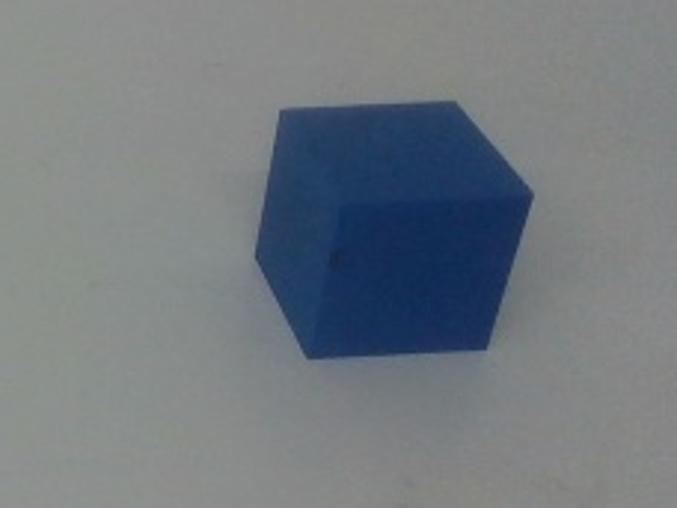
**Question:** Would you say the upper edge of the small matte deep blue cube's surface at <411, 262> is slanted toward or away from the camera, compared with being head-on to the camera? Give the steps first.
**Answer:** Normal (right, down, forward): [0.28, 0.60, -0.75]
Result: toward the camera

